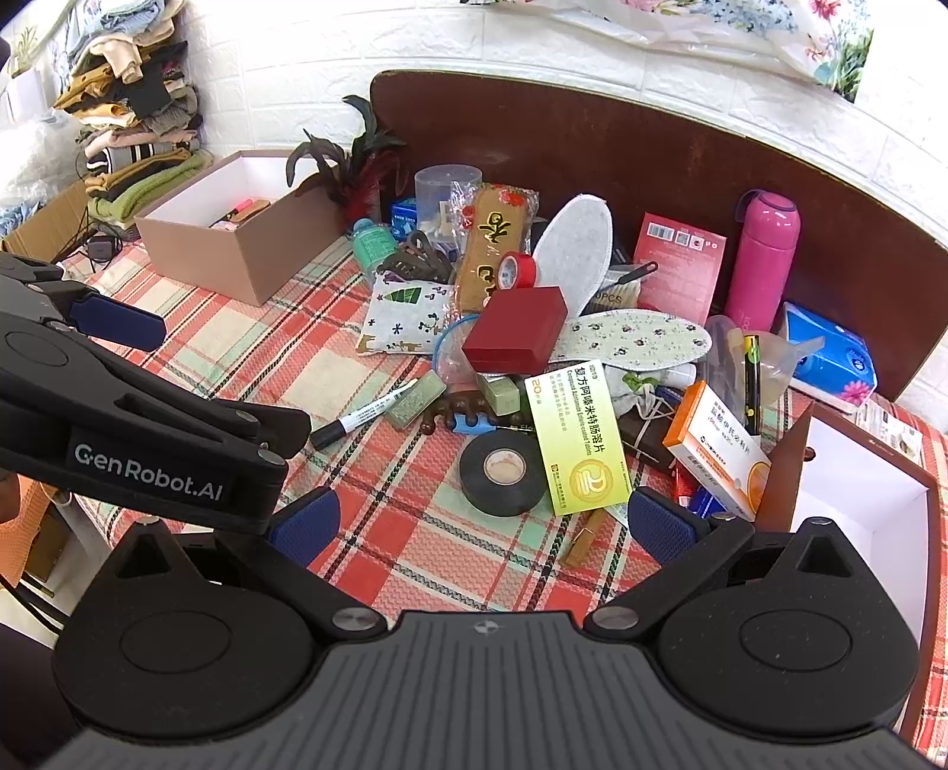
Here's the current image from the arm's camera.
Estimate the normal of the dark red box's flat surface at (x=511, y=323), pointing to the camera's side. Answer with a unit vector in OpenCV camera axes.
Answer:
(-0.38, -0.63, -0.68)
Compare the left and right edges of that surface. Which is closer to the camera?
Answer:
The right edge.
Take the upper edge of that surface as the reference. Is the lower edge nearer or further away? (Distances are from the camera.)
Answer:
Nearer.
